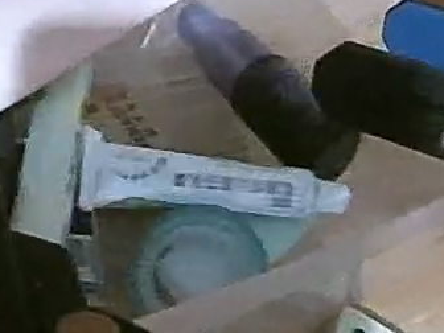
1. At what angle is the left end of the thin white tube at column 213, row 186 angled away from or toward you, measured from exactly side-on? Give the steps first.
Ends: left column 76, row 167; right column 348, row 201
Axis, right to left (right, down, forward): x=-0.95, y=-0.14, z=-0.26
Result: 15° toward
